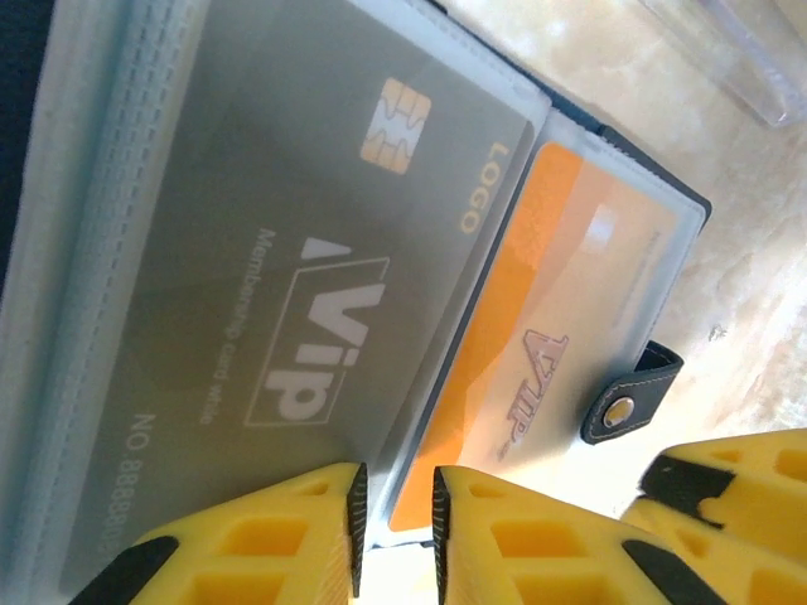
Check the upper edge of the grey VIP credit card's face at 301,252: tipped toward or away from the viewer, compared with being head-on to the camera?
Toward
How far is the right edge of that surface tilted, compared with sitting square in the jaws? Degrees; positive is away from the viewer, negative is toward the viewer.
33
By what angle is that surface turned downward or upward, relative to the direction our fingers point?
1° down
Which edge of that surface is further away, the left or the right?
Right
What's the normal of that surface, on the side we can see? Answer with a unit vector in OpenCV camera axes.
(0.55, 0.38, -0.74)
